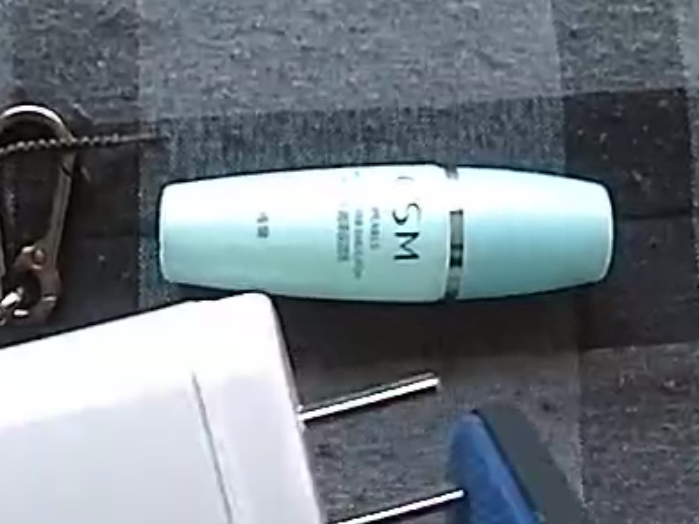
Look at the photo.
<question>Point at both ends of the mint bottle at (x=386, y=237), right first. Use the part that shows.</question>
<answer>(x=615, y=233) and (x=156, y=238)</answer>
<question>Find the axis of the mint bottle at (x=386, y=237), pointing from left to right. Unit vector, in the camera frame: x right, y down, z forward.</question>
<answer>[1.00, 0.00, 0.03]</answer>
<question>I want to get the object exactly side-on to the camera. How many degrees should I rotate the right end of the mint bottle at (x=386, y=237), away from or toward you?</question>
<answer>turn it toward me by 4 degrees</answer>
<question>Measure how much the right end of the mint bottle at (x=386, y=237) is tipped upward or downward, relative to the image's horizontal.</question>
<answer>up by 1 degree</answer>
